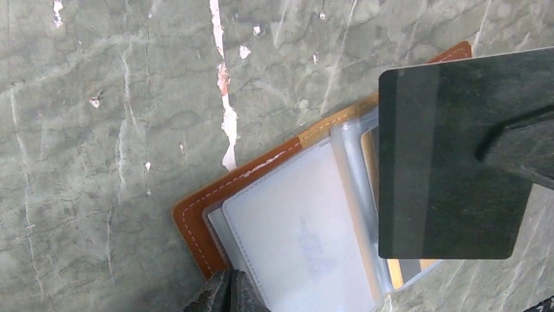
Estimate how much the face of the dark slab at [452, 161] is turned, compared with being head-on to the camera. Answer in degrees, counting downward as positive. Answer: 27
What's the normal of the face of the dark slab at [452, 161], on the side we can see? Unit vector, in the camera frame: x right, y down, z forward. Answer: [-0.17, 0.43, -0.89]
